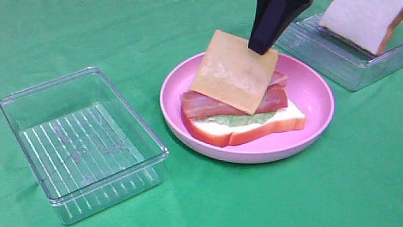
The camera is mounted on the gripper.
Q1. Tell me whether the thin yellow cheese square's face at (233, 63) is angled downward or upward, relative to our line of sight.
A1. Up.

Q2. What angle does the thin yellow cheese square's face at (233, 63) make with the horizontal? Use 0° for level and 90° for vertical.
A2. 41 degrees.

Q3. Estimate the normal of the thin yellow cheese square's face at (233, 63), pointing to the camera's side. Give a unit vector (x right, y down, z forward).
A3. x=-0.12, y=-0.18, z=-0.98

